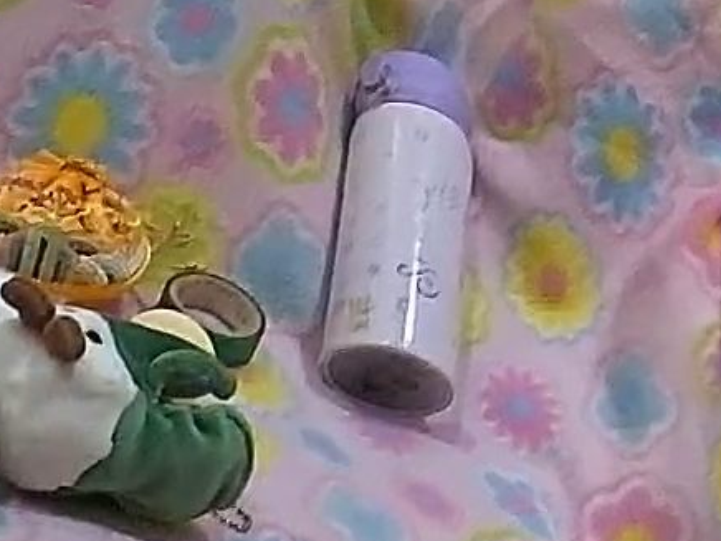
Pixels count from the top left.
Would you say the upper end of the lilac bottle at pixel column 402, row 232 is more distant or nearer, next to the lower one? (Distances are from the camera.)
more distant
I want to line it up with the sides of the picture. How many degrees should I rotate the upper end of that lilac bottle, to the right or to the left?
turn it 3 deg to the left
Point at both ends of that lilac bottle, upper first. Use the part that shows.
column 407, row 50 and column 387, row 416
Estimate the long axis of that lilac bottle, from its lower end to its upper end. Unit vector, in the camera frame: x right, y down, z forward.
x=0.11, y=-0.83, z=0.55
